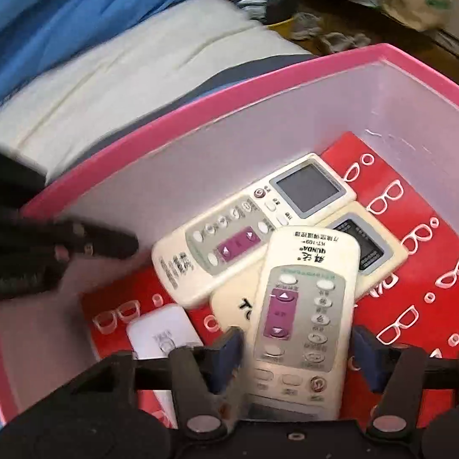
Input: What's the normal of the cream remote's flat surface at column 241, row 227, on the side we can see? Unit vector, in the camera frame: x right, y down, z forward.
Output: x=-0.14, y=-0.53, z=-0.84
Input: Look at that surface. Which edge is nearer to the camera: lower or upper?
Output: Lower.
